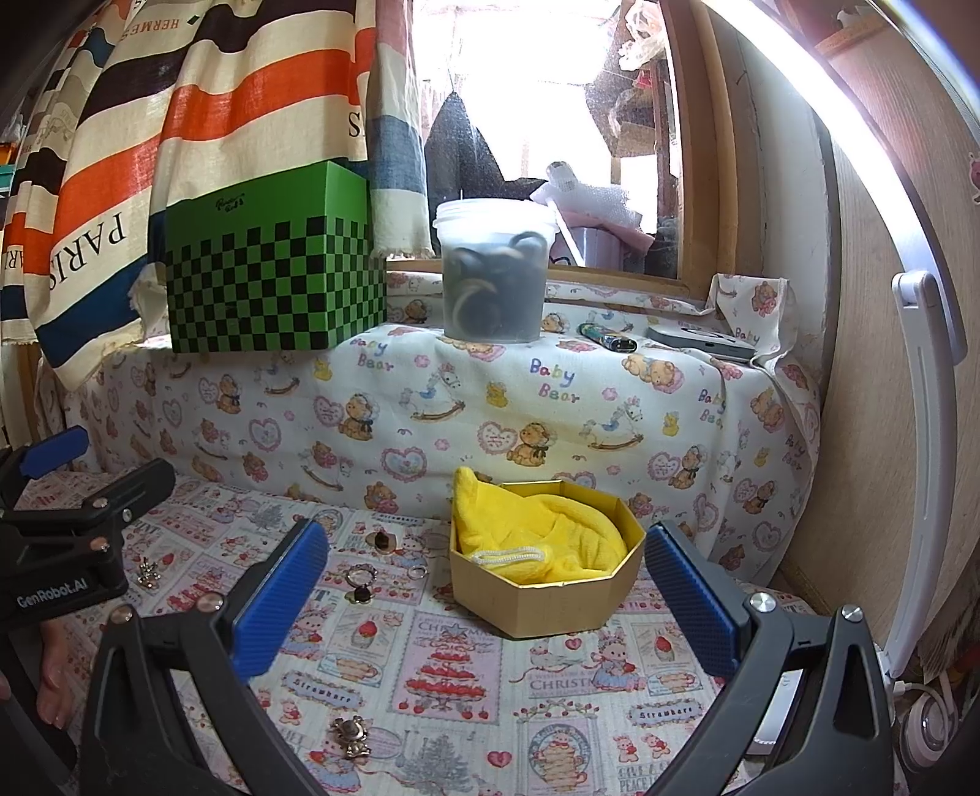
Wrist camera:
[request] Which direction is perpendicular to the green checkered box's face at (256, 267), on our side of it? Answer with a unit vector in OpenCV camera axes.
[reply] x=-0.05, y=0.34, z=-0.94
